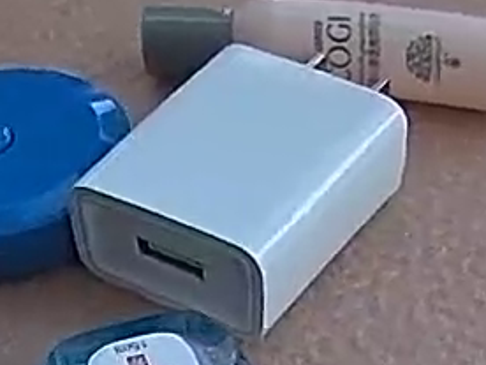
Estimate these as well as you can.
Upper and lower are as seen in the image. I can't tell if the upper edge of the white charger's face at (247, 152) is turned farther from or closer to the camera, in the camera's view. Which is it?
Farther.
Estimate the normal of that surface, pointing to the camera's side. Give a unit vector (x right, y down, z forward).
x=0.02, y=-0.73, z=-0.69
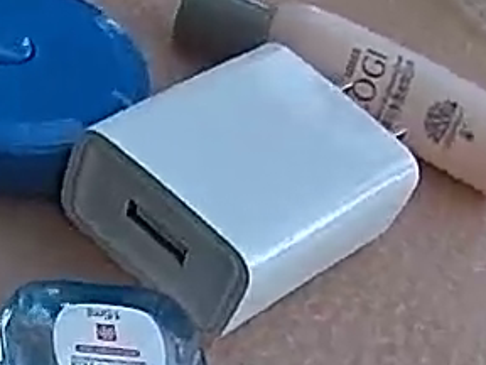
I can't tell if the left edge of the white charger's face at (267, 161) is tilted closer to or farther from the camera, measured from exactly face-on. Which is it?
Closer.
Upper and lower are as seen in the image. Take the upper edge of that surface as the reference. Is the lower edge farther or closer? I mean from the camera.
Closer.
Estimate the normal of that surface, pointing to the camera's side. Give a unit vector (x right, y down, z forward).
x=0.34, y=-0.64, z=-0.69
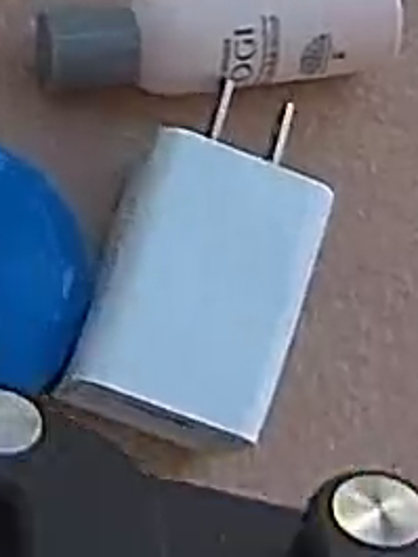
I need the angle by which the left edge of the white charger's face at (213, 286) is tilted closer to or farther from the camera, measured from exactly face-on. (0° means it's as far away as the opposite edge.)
22° closer.
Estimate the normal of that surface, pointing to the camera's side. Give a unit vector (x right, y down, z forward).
x=0.36, y=-0.18, z=-0.91
